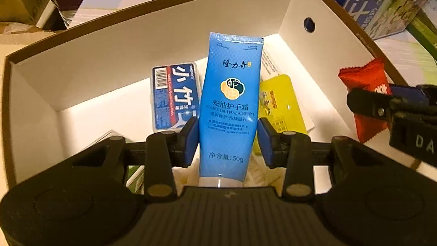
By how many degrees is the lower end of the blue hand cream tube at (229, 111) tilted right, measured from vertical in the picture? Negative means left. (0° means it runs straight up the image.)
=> -5
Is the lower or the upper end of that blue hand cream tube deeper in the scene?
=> the upper end
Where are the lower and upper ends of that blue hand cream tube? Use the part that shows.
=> (222, 188) and (235, 34)
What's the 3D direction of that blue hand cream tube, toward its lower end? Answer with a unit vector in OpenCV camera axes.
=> x=-0.09, y=0.97, z=-0.25
